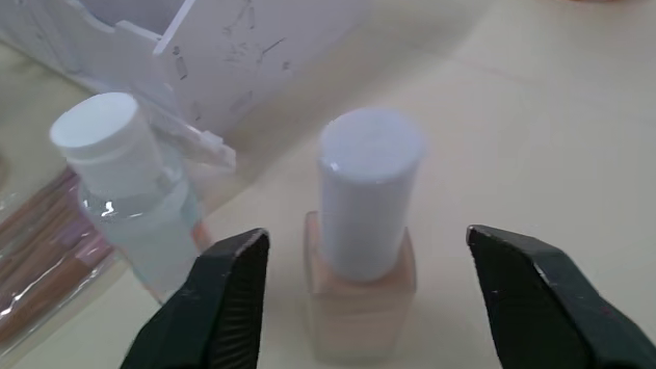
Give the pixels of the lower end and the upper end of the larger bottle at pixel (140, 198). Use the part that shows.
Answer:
(188, 288) and (87, 98)
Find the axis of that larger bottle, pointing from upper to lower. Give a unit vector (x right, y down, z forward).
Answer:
(0.04, 0.72, 0.69)
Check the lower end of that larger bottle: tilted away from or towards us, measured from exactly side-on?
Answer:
Away
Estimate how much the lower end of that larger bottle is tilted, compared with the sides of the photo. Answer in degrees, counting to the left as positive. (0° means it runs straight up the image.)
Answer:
-28
